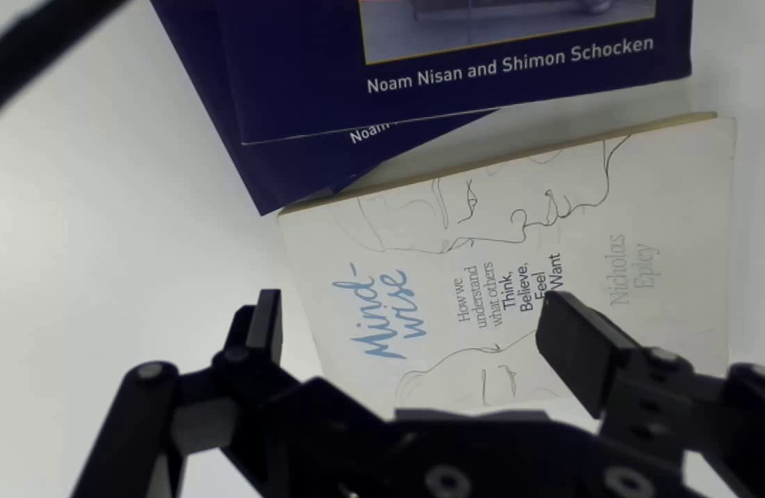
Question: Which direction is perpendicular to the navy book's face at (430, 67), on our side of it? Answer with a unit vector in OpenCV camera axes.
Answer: [0.01, 0.31, -0.95]

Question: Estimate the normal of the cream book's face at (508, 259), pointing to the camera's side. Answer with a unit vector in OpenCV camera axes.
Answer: [-0.01, 0.34, -0.94]

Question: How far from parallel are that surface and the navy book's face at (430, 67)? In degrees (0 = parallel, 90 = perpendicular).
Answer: 2 degrees.

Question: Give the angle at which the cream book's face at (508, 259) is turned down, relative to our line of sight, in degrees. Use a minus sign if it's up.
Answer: 21

